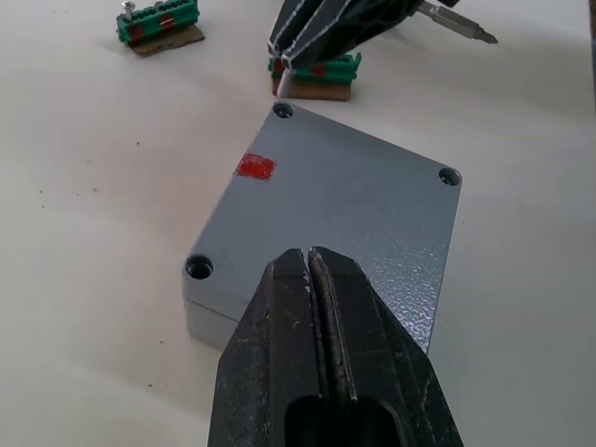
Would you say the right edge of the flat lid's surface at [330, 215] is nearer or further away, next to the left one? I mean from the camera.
further away
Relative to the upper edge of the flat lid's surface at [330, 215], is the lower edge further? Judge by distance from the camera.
no
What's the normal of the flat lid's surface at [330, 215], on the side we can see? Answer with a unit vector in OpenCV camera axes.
x=0.18, y=-0.50, z=-0.85
